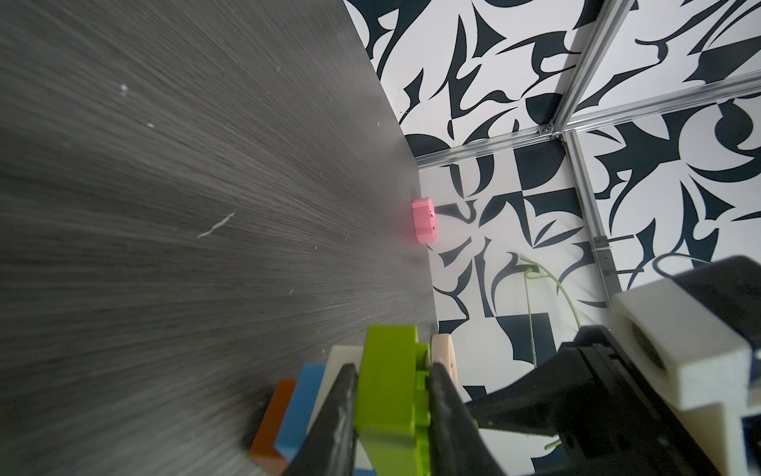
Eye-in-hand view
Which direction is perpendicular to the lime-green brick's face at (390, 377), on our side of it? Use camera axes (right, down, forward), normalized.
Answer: x=-0.14, y=-0.66, z=-0.74
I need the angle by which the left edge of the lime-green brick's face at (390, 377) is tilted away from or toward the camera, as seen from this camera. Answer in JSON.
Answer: {"direction": "away", "degrees": 7}
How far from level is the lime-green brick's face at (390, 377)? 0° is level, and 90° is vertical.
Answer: 79 degrees.
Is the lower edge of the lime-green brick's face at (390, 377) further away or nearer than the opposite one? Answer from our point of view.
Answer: Nearer.
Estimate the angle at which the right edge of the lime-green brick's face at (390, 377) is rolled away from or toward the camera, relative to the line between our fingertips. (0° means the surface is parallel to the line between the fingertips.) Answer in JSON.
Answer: {"direction": "toward", "degrees": 7}
